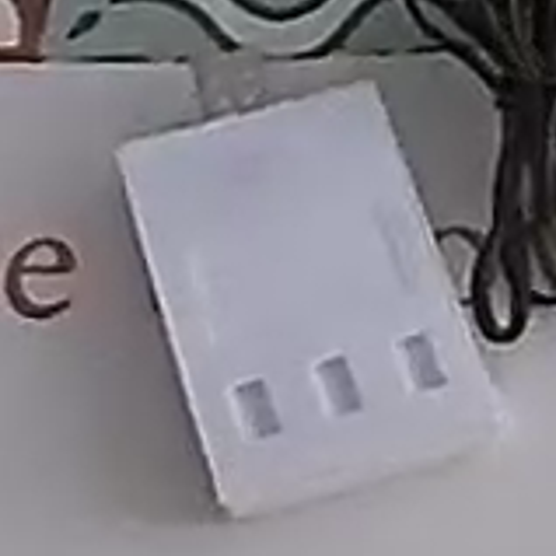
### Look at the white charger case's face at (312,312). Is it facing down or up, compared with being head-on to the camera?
up

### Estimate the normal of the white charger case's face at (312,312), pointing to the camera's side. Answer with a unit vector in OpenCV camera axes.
[0.00, -0.35, -0.94]

